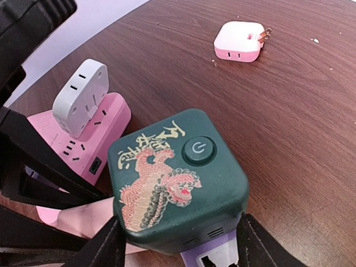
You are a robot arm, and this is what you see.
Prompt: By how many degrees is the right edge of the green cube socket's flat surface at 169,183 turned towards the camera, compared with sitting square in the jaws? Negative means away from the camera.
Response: 11

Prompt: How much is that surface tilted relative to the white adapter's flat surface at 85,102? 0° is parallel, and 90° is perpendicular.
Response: 64 degrees

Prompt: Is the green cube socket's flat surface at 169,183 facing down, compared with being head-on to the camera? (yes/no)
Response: no

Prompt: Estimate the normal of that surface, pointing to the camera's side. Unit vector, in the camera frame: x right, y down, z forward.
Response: x=-0.21, y=-0.56, z=-0.80

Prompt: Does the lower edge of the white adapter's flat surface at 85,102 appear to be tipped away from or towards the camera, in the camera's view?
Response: away

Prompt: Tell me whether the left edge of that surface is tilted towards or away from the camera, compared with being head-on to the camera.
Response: towards

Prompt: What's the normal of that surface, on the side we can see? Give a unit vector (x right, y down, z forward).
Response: x=0.91, y=0.42, z=0.01

